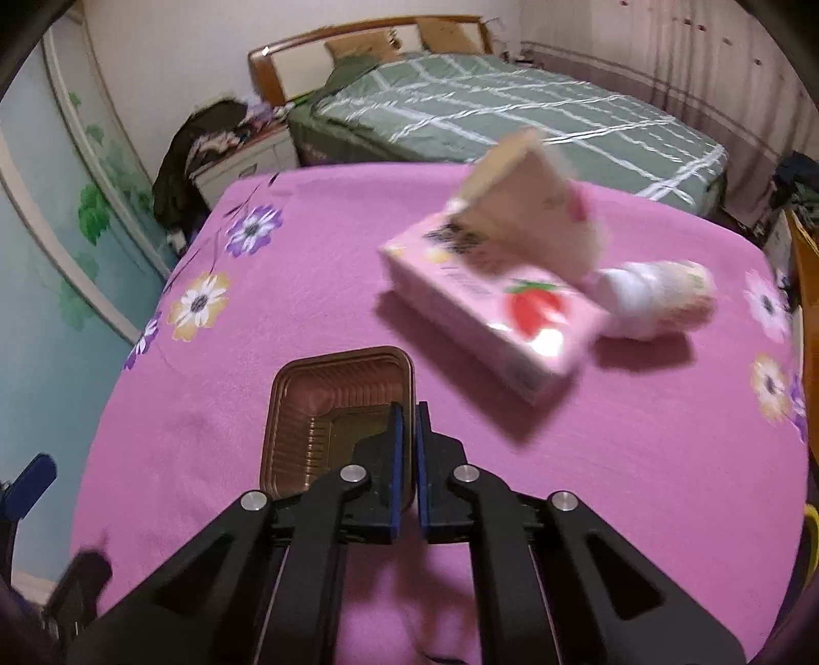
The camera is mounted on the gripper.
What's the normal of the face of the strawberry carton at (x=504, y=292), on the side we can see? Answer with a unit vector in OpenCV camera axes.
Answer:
(-0.17, -0.55, -0.82)
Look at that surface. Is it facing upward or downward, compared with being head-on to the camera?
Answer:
Up.
